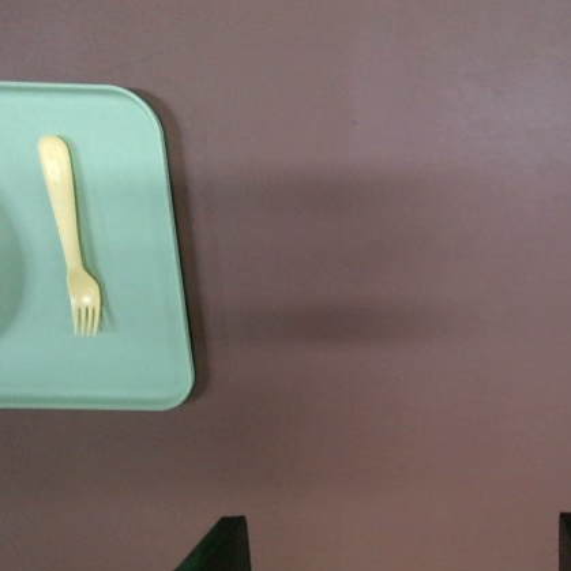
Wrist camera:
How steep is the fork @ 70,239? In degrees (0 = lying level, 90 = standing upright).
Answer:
0°
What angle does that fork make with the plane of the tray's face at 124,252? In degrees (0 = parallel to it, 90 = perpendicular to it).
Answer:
0°
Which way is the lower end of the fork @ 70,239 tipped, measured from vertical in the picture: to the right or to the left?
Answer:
right
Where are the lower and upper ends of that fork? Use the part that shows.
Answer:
90,335 and 49,135
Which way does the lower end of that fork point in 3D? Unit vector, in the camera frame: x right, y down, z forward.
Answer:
[0.06, 0.97, 0.23]
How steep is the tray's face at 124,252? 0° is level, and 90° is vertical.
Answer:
0°
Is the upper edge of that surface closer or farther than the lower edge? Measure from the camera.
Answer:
closer
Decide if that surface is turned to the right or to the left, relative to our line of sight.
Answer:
left
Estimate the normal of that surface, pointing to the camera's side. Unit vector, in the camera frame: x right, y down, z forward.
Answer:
[-0.26, 0.24, -0.93]
